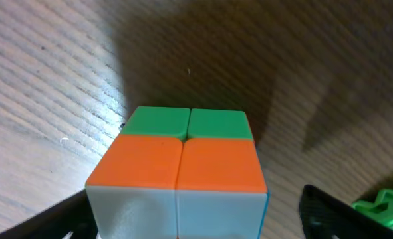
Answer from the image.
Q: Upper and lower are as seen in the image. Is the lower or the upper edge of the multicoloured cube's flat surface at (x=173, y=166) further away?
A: the upper edge
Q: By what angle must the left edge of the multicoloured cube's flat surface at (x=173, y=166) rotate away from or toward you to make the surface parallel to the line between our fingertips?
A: turn it 1 degree toward me
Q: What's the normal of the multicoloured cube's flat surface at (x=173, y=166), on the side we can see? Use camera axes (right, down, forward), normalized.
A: [-0.02, -0.83, -0.55]
